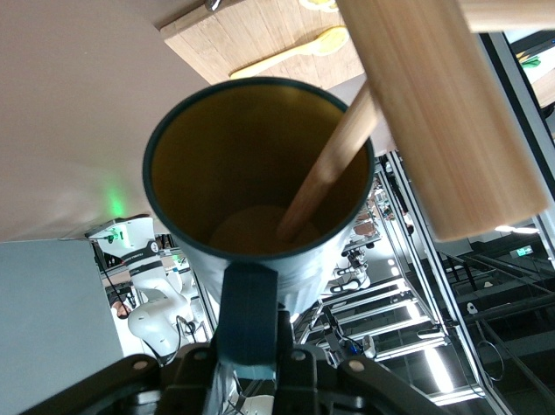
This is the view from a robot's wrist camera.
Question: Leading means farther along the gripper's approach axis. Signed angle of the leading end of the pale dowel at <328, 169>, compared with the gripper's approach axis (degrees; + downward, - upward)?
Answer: 37

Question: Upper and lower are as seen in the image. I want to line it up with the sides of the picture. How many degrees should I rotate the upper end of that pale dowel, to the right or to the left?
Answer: Turn it 34 deg to the left.

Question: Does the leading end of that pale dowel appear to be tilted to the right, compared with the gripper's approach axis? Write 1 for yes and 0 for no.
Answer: 0

